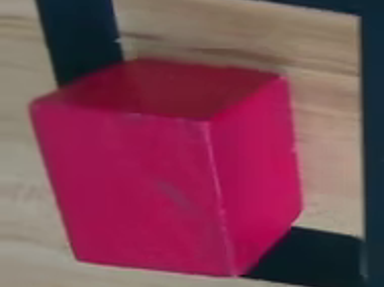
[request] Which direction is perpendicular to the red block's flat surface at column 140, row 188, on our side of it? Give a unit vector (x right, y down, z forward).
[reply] x=-0.49, y=0.34, z=-0.80
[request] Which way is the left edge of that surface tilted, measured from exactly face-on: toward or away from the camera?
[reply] away
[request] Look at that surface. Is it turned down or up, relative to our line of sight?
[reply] down
